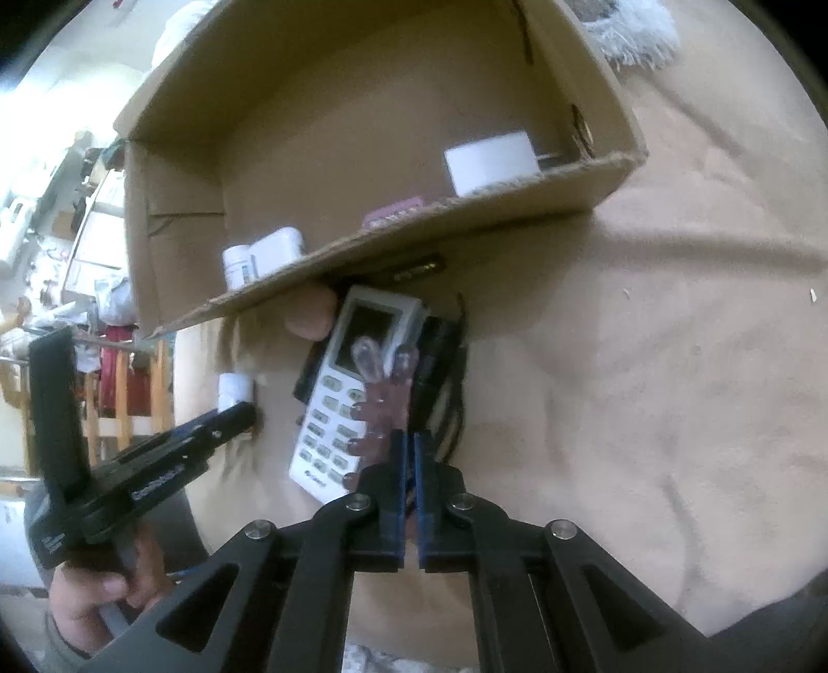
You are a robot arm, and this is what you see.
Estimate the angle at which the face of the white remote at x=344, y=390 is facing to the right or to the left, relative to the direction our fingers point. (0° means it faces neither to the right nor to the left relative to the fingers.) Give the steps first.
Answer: Normal (right, down, forward): [-0.42, -0.23, -0.88]
Fingers: [-0.01, -0.19, 0.98]
Result: 28 degrees to the left.
